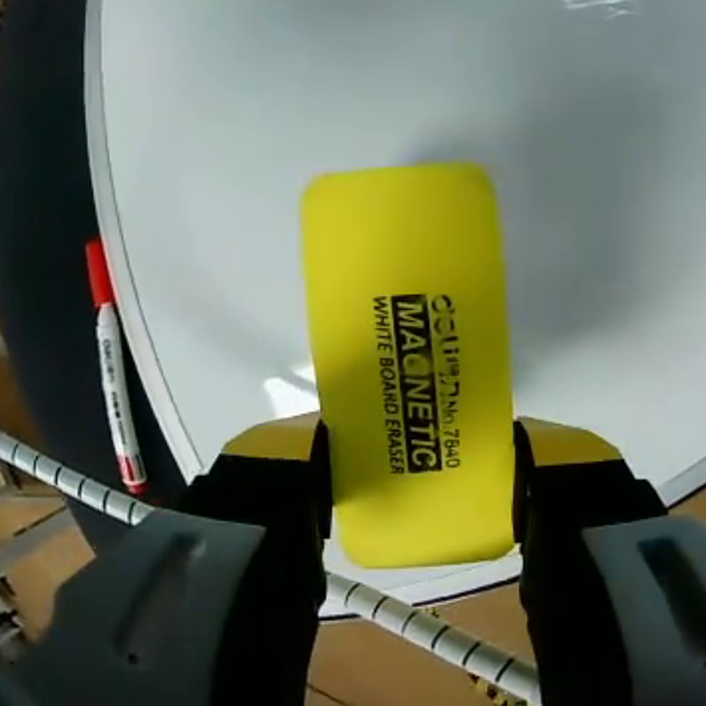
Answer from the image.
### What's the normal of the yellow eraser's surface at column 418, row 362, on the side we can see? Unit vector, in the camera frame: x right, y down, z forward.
[-0.15, 0.16, -0.98]

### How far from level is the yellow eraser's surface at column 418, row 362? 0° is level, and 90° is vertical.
4 degrees

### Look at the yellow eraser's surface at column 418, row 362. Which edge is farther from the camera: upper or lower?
lower

